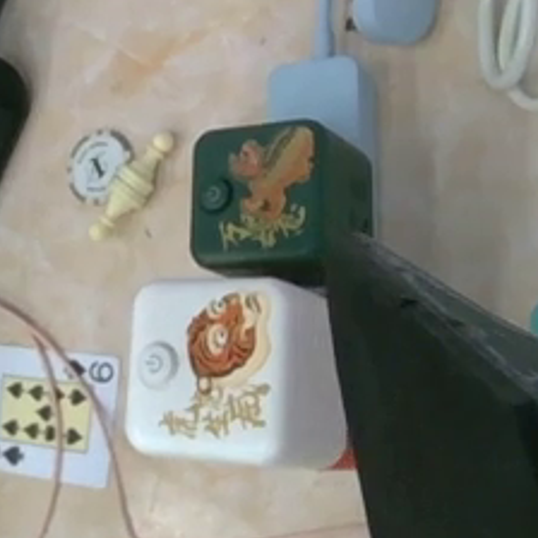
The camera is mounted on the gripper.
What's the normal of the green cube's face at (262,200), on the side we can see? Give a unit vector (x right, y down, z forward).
[-0.43, -0.16, -0.89]
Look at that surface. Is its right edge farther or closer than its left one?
Closer.
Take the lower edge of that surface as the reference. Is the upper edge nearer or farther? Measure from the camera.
Farther.
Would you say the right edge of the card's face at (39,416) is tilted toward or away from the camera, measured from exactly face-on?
Toward the camera.
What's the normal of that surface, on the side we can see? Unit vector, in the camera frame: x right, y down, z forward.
[-0.42, -0.15, -0.89]
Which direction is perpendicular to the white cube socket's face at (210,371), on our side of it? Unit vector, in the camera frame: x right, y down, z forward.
[-0.39, -0.15, -0.91]
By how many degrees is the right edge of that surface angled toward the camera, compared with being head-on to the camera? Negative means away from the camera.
26
